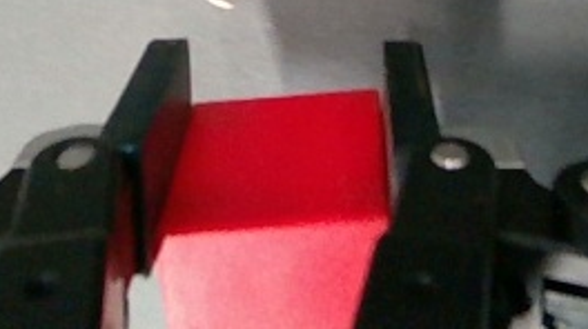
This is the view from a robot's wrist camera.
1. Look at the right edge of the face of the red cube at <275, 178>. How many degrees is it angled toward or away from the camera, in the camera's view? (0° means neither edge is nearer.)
6° toward the camera
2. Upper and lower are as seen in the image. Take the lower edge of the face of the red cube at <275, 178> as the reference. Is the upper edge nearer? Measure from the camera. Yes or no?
No
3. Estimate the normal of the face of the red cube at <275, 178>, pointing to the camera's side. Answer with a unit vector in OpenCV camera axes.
(-0.07, -0.67, -0.74)
